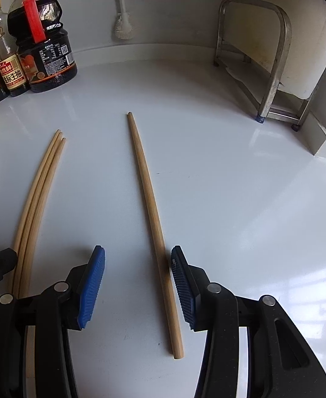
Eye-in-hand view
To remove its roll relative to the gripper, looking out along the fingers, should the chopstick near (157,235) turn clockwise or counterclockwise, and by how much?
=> Turn it 12 degrees CW
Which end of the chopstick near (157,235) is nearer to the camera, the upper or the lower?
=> Lower
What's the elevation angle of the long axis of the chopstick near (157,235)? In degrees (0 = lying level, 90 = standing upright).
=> 0 degrees
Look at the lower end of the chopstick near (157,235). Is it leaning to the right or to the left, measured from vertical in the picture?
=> Right
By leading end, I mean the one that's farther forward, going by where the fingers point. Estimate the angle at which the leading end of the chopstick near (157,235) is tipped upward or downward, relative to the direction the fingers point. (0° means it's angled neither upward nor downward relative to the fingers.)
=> 48 degrees up
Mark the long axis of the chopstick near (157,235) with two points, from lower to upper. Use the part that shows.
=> (179,358) and (130,112)
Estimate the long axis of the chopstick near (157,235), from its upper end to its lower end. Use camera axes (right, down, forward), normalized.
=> [0.21, 0.85, -0.47]
